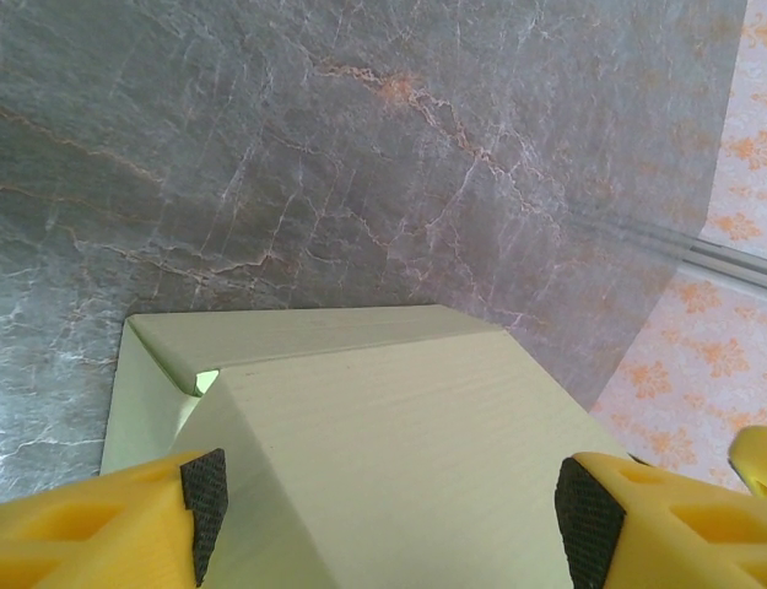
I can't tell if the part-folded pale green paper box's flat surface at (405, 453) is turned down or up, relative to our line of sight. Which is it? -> up
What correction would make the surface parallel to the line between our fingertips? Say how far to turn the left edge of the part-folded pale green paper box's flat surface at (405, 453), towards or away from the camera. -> turn it 30 degrees away from the camera
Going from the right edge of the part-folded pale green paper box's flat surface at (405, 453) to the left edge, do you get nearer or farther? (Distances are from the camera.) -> nearer
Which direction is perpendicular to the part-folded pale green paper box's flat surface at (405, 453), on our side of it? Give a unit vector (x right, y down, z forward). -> [0.48, -0.78, -0.42]
